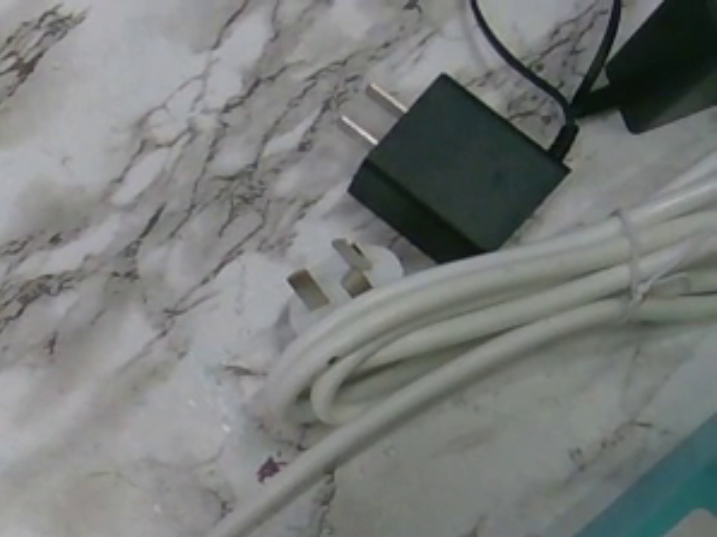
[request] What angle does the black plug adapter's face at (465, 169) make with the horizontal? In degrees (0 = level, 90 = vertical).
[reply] 1°
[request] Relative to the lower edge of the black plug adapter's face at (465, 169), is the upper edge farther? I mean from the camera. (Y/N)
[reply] Y
